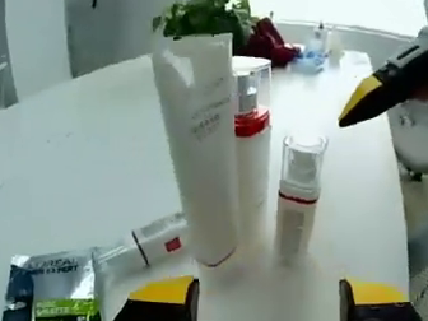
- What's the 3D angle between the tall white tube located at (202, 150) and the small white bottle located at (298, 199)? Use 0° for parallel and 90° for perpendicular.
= 5°.
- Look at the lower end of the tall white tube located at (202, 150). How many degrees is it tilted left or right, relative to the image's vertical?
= 8° right.
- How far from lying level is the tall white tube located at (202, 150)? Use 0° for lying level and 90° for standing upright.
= 87°.
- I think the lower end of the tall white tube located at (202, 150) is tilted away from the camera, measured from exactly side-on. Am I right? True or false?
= True.
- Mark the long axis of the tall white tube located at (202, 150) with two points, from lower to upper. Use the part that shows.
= (221, 263) and (190, 35)
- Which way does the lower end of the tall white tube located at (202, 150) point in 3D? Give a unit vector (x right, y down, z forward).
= [0.11, 0.86, 0.50]
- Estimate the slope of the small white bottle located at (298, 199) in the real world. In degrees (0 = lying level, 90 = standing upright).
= 86°.
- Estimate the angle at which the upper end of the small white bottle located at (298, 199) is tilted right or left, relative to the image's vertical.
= 8° right.
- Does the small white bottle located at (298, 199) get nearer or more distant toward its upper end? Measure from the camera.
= Nearer.
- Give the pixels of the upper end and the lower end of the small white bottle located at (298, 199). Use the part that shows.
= (307, 134) and (288, 263)
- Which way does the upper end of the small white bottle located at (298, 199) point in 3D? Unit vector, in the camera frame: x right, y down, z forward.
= [-0.03, -0.89, -0.45]
